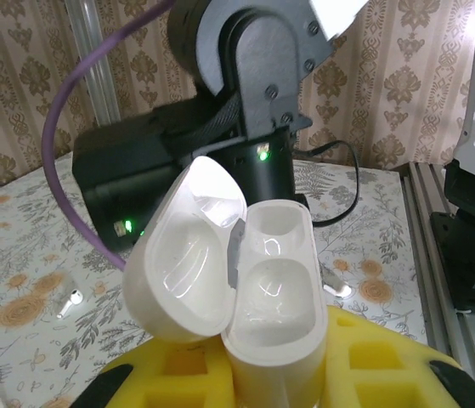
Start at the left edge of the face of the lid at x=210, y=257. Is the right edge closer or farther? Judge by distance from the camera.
Farther
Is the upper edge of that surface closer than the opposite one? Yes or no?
No
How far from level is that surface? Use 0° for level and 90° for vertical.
39 degrees
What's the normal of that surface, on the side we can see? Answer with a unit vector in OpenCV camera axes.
(0.60, -0.66, -0.46)
